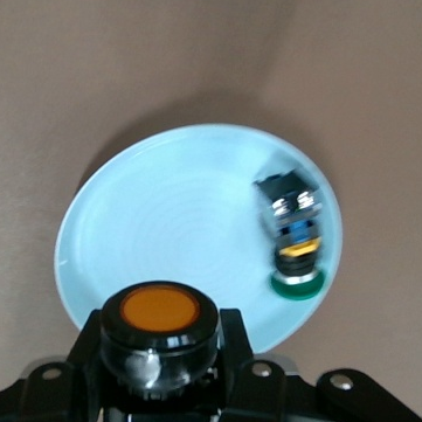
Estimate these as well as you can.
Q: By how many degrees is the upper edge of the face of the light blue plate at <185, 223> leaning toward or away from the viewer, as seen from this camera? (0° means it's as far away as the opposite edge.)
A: 30° toward
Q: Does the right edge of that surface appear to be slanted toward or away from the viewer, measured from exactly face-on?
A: Away
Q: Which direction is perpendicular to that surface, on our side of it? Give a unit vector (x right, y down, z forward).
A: [0.18, 0.46, -0.87]
